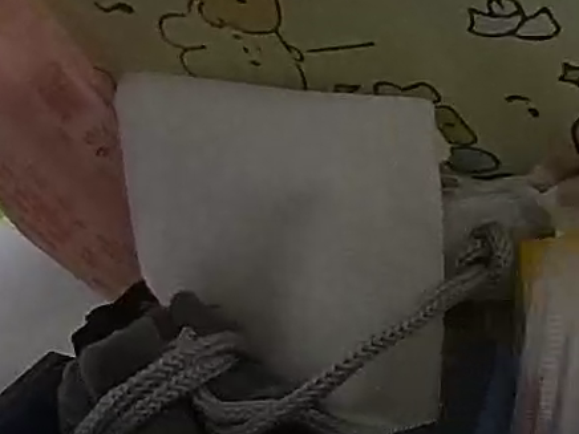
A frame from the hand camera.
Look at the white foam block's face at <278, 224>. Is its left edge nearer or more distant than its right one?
More distant.

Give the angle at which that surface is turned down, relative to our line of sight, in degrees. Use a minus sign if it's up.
-2

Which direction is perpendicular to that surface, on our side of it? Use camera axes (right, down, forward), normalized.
x=-0.48, y=-0.04, z=-0.87

